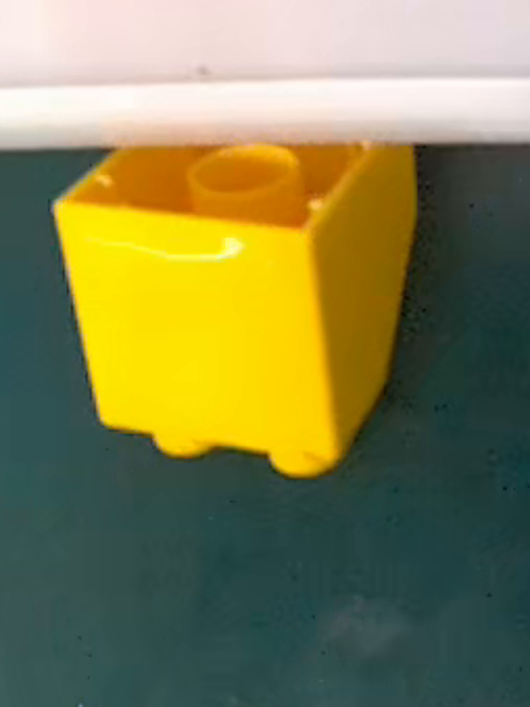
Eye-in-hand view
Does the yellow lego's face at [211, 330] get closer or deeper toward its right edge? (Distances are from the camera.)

closer

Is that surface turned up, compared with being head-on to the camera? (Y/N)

N

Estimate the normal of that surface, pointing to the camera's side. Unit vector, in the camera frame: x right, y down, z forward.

(-0.30, 0.45, -0.84)

